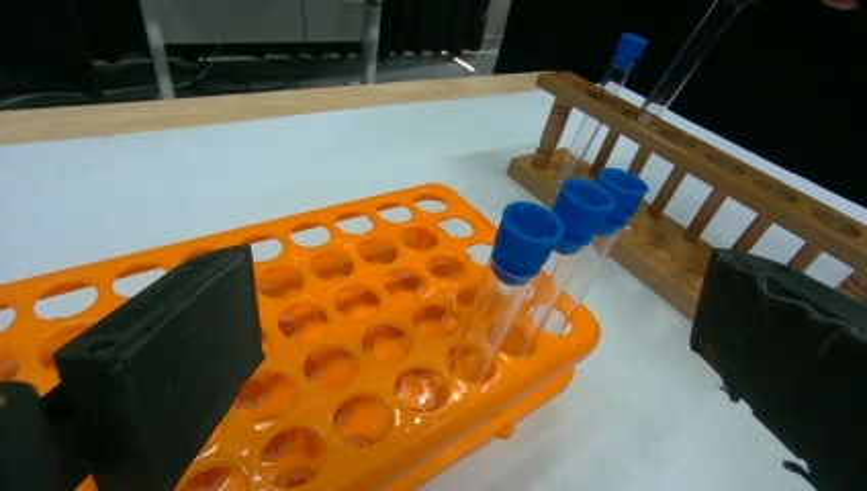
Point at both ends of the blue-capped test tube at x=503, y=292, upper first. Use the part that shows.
x=540, y=205 and x=465, y=380
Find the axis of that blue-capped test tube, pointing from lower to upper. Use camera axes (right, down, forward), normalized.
(0.18, -0.72, -0.67)
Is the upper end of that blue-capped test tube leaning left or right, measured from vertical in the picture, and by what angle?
23 degrees right.
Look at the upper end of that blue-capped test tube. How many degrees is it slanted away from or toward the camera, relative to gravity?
2 degrees toward.
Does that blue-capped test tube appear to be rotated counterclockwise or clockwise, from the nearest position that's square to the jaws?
Clockwise.
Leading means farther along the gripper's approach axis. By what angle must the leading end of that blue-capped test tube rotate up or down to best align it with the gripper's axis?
Turn it 65 degrees up.
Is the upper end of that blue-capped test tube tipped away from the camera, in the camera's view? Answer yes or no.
No.
